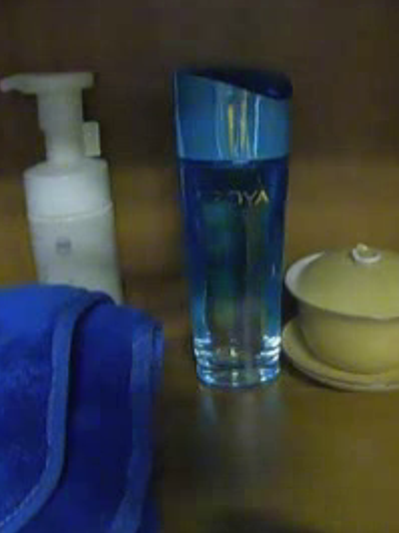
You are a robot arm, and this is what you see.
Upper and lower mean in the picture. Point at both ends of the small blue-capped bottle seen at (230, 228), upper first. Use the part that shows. (228, 69) and (237, 387)
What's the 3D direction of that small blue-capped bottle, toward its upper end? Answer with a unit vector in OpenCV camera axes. (-0.06, -0.87, -0.48)
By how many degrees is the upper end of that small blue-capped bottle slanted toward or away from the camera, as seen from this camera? toward by 27°
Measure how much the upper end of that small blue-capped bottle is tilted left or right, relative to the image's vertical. left by 2°
